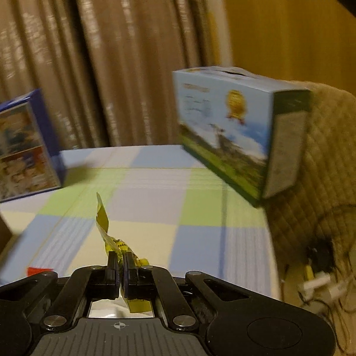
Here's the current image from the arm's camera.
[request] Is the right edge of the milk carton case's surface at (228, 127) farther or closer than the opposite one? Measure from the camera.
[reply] Closer
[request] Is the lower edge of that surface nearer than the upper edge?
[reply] No
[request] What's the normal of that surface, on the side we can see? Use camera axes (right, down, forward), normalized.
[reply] [-0.87, 0.30, -0.38]
